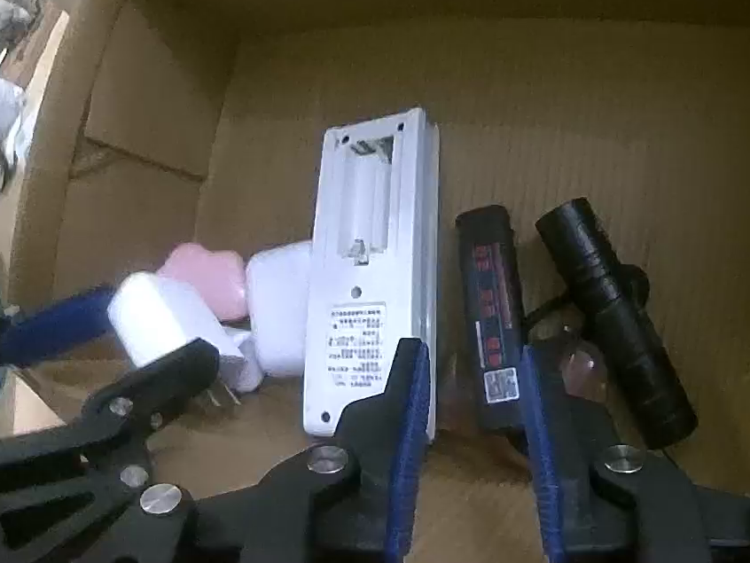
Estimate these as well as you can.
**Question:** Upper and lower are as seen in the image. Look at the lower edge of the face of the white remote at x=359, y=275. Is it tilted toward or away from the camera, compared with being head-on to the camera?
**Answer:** toward the camera

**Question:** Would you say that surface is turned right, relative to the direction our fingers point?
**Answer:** no

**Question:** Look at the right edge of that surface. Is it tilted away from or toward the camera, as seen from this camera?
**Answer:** toward the camera

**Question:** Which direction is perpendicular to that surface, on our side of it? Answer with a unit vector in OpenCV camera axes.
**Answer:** (-0.52, -0.24, -0.82)

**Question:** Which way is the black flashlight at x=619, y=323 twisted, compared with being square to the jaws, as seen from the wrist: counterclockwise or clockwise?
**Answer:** counterclockwise

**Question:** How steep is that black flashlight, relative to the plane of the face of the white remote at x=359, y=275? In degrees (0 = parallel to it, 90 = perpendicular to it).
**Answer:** 14 degrees

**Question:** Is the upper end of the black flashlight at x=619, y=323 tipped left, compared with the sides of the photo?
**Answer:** yes

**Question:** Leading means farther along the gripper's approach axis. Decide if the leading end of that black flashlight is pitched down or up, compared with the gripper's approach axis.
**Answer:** up

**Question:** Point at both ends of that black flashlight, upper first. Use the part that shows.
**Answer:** x=557, y=207 and x=678, y=440

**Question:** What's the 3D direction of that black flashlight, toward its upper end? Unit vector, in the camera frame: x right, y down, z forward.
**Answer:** (-0.40, -0.89, 0.22)

